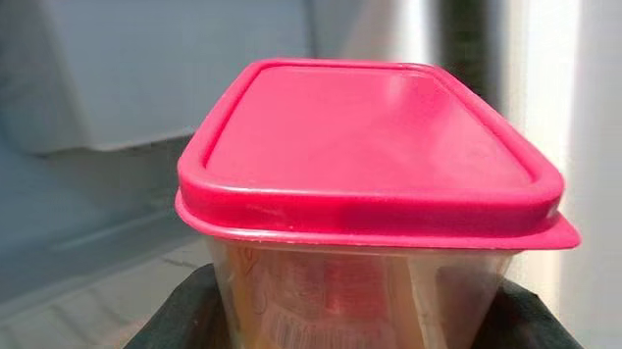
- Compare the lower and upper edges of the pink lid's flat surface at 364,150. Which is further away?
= Upper
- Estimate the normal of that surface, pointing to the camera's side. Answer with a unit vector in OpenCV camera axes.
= [0.02, -0.89, -0.46]
